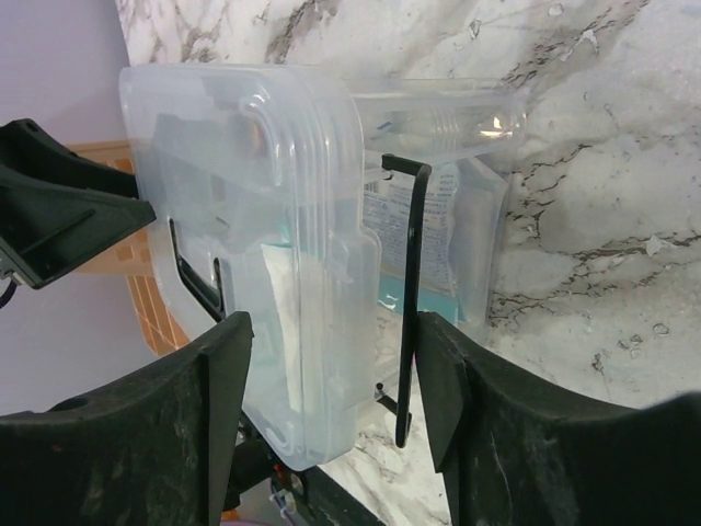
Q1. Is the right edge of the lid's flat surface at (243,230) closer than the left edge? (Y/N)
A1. Y

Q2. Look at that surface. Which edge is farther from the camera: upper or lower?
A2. lower

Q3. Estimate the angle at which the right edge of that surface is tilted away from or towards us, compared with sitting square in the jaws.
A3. towards by 51 degrees

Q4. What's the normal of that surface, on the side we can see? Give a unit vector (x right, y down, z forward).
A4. [-0.77, 0.25, -0.59]

